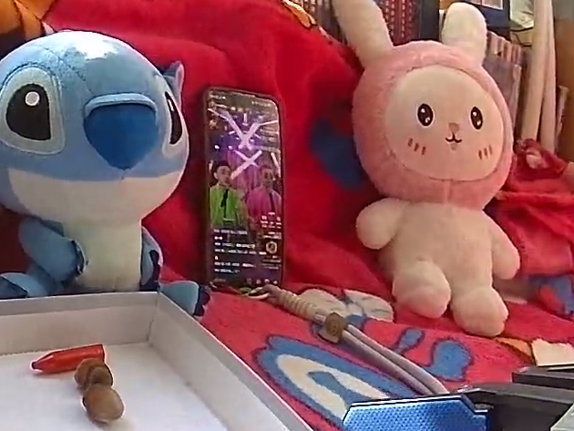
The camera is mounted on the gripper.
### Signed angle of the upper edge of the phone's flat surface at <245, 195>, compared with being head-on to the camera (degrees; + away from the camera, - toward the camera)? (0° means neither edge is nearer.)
6

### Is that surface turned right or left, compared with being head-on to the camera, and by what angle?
31° right

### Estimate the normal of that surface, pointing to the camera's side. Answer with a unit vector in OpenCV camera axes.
x=0.57, y=-0.06, z=-0.82

